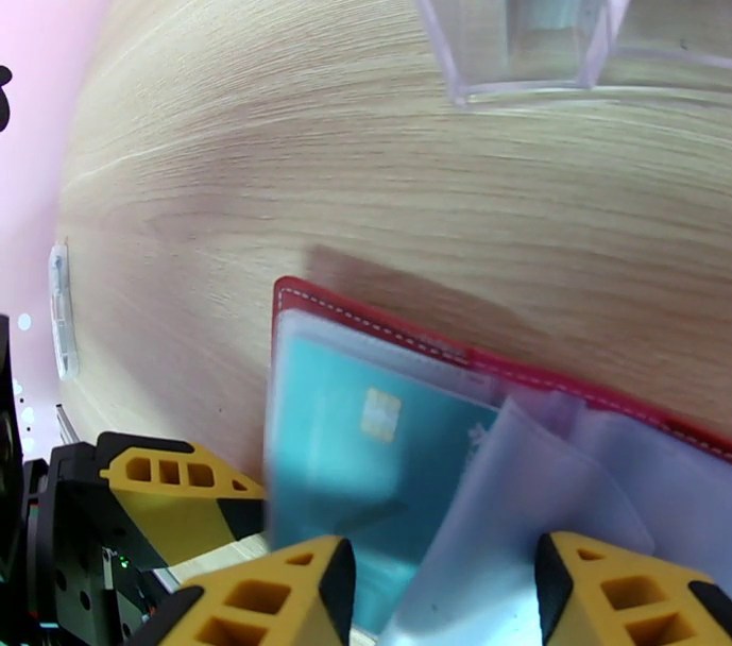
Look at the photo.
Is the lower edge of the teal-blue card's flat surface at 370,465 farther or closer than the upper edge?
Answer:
Farther
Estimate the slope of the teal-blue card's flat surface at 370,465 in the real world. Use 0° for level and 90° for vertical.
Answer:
7 degrees
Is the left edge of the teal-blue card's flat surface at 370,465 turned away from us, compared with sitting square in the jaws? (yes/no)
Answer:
Yes
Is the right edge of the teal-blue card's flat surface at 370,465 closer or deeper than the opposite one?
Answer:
Closer
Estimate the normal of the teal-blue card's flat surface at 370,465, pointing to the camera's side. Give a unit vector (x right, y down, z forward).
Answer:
[-0.53, 0.09, -0.84]
